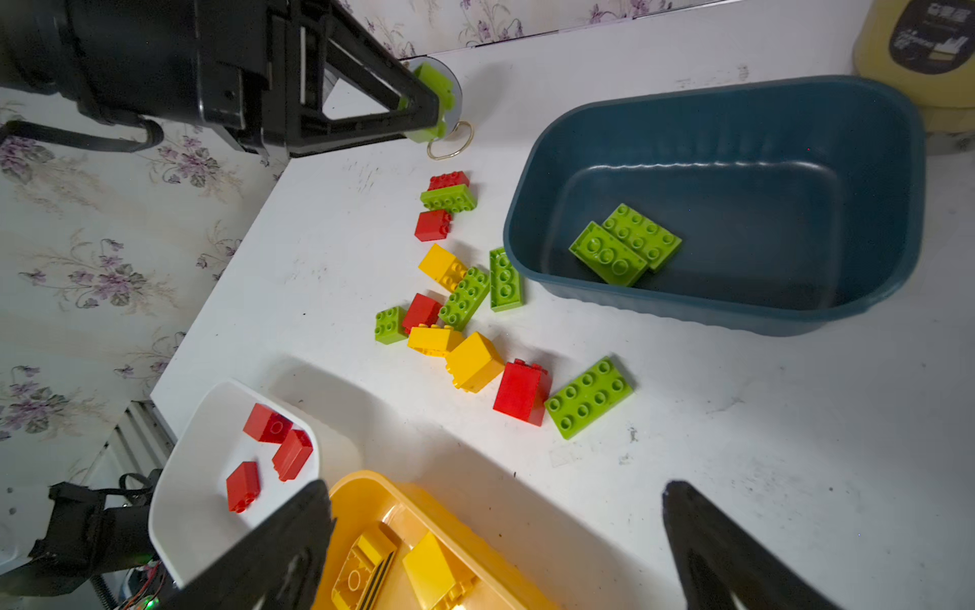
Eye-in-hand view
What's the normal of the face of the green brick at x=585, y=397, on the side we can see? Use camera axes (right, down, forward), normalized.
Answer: [-0.45, -0.38, -0.81]
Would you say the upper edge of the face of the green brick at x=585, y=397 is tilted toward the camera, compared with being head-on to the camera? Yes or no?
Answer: no
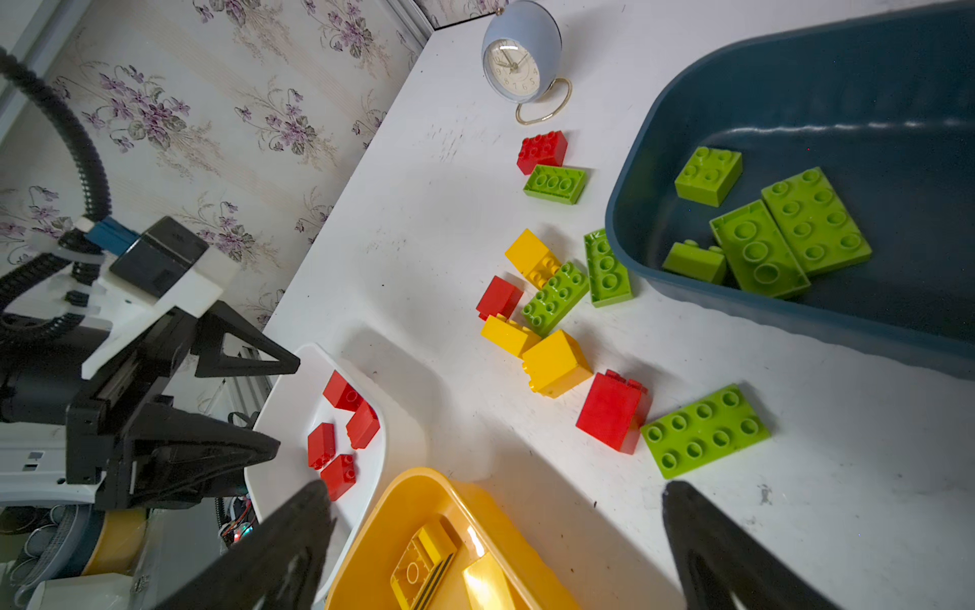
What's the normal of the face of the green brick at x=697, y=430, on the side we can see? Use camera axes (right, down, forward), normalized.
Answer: [-0.57, -0.35, -0.74]
